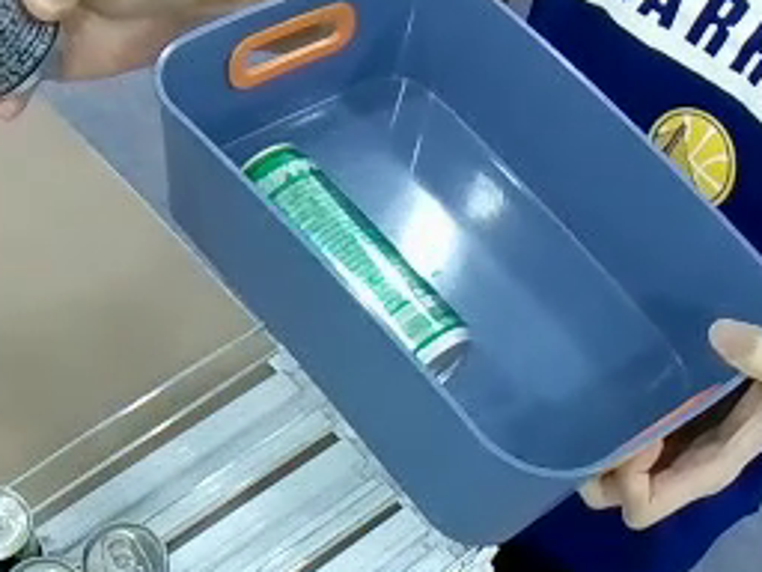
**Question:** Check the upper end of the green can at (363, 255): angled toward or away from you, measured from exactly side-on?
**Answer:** away

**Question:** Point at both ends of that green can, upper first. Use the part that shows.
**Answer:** (261, 149) and (462, 363)

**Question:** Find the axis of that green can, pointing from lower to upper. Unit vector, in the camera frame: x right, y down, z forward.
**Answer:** x=-0.64, y=-0.70, z=0.30

